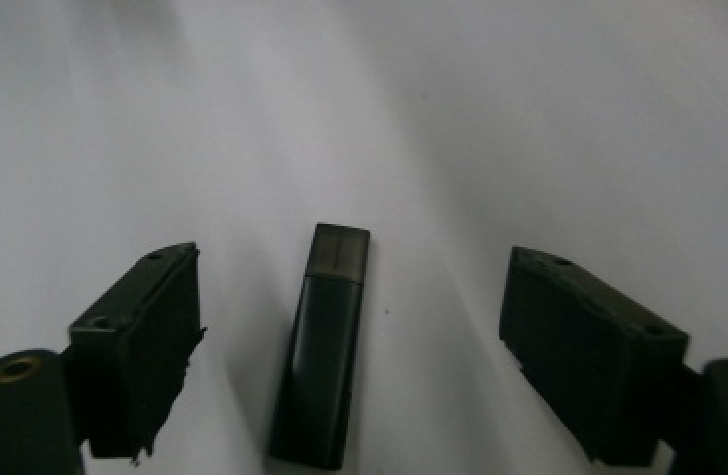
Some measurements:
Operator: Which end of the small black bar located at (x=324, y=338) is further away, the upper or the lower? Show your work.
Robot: Ends: upper (x=343, y=226); lower (x=303, y=464)
Axis, lower to upper (right, down, forward): (0.13, -0.92, 0.38)
Result: The upper end
